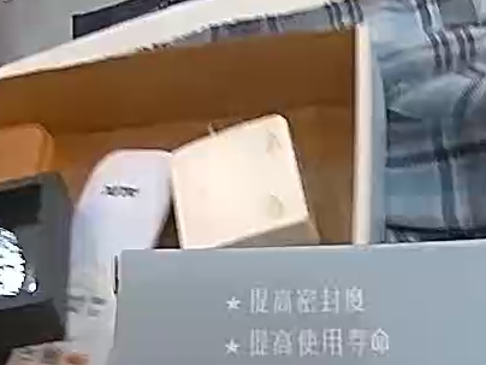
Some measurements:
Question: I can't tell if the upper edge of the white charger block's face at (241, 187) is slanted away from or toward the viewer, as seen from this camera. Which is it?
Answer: Away.

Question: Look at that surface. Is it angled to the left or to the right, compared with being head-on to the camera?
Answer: Left.

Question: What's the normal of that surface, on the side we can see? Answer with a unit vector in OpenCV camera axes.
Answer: x=-0.33, y=-0.55, z=-0.77

